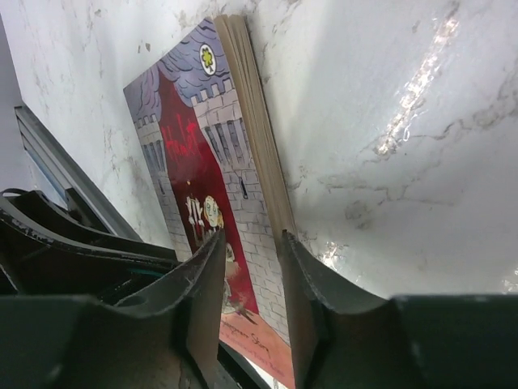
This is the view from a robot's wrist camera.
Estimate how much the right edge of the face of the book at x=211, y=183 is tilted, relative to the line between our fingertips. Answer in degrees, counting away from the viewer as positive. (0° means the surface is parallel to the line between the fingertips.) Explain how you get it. Normal (right, down, forward): x=-0.73, y=0.31, z=-0.61
Line between the fingertips: x=1.00, y=-0.01, z=0.01
Result: -48
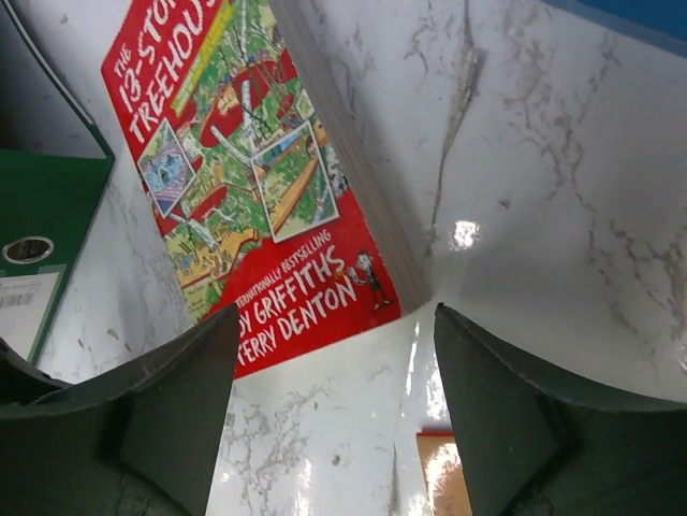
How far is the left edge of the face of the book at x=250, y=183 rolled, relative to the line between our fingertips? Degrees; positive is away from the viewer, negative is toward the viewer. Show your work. Normal (right, down, forward): x=-0.59, y=0.15, z=-0.79
Line between the fingertips: x=1.00, y=-0.01, z=0.01
Result: 37
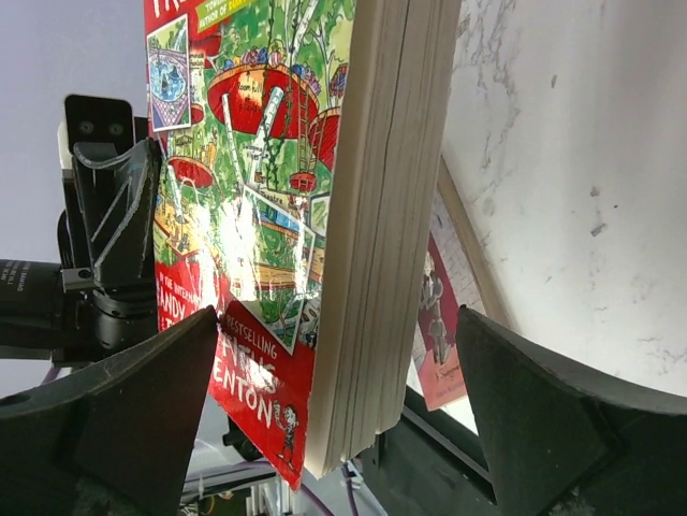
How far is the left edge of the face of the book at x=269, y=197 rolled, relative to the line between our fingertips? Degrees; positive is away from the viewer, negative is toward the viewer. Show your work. Normal (right, down, forward): x=-0.71, y=0.11, z=-0.70
Line between the fingertips: x=1.00, y=-0.01, z=0.01
Result: 46
